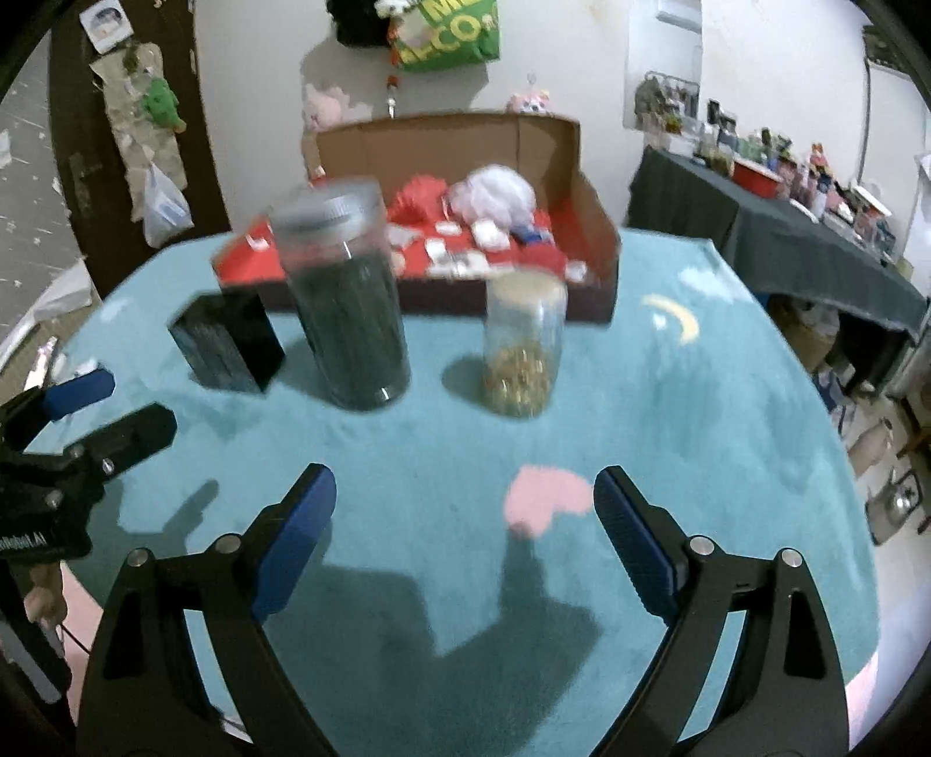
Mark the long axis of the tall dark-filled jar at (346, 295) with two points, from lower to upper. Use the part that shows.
(375, 408) and (324, 182)
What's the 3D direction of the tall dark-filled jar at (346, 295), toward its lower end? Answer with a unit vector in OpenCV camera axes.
(0.01, 0.71, 0.71)
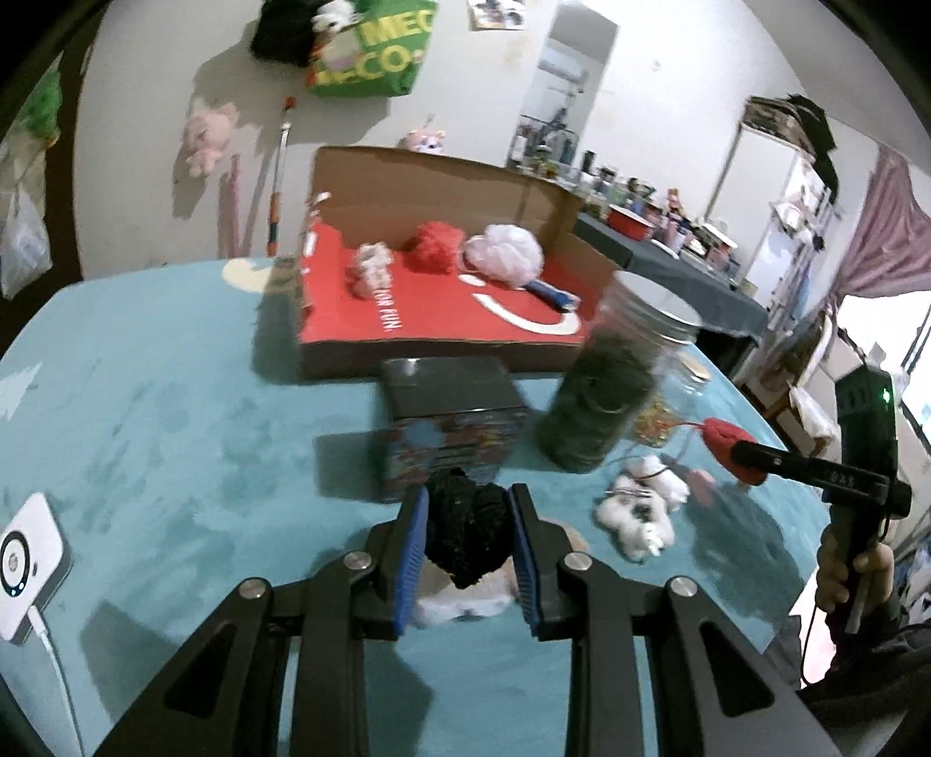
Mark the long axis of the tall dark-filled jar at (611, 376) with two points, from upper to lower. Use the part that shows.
(658, 284) and (558, 465)
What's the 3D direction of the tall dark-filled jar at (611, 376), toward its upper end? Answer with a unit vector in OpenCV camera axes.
(0.23, -0.79, -0.57)
